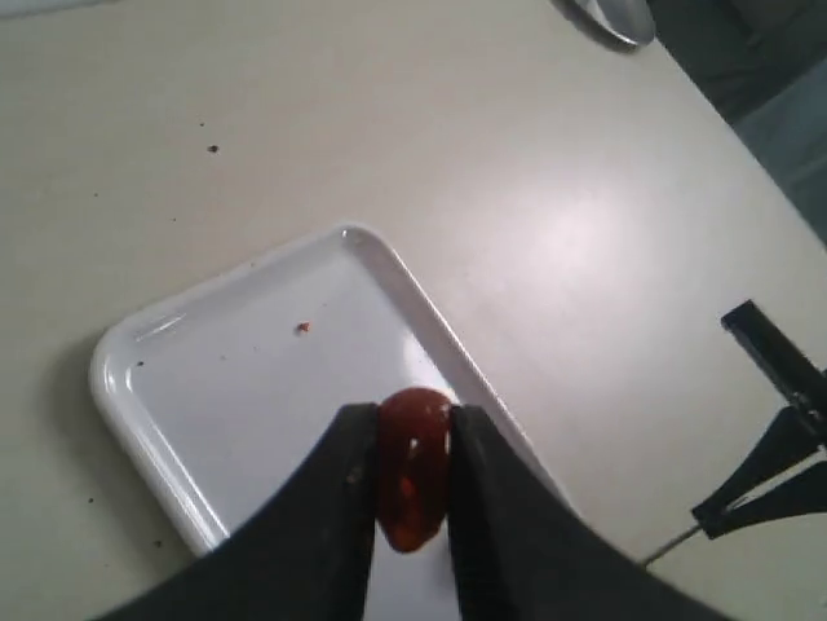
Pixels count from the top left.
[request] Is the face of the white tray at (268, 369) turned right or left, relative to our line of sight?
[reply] Right.
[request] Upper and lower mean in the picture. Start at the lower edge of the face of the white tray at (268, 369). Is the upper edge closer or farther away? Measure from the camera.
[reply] Farther away.
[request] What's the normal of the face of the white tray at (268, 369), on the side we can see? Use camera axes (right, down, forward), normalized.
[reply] [0.56, -0.40, -0.73]
